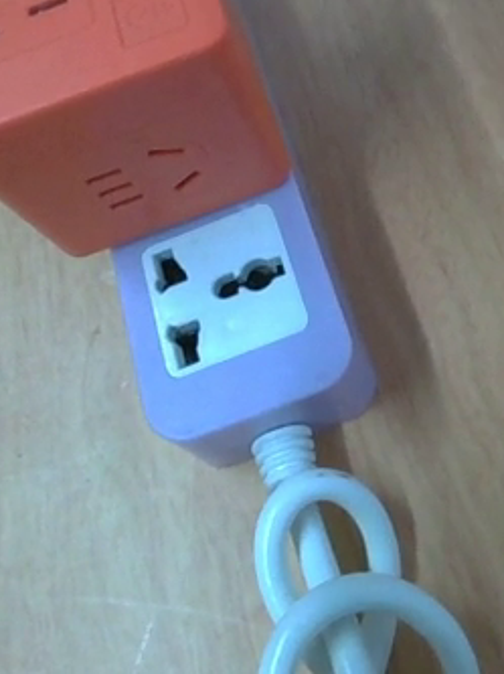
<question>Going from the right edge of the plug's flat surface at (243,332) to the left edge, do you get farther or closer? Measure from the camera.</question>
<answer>farther</answer>
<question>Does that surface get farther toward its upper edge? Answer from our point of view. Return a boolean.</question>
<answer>true</answer>
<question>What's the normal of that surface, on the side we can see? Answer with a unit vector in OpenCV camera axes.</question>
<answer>(-0.27, -0.27, -0.92)</answer>
